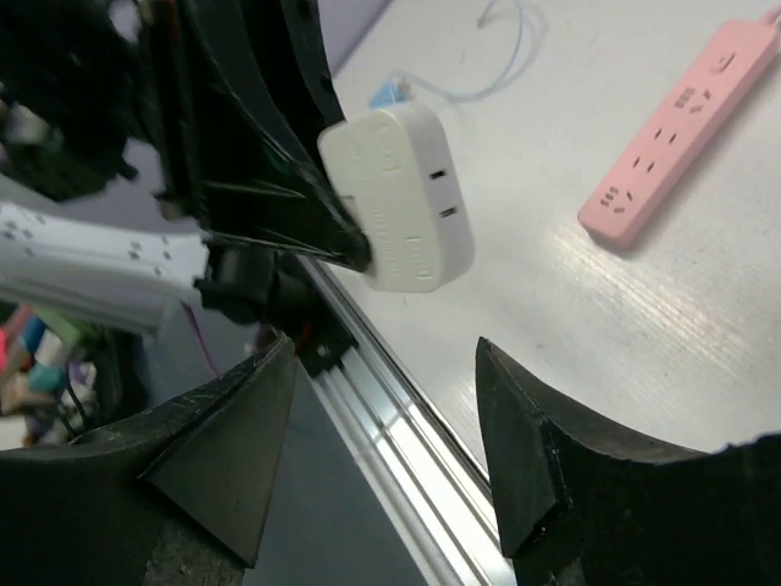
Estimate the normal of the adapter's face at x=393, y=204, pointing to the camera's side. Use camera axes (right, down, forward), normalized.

[-0.67, 0.41, -0.62]

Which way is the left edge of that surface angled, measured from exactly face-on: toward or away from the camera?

Away

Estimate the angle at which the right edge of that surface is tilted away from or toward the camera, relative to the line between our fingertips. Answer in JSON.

{"direction": "toward", "degrees": 41}

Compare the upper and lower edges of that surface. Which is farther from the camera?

The lower edge

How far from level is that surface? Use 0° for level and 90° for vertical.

44°

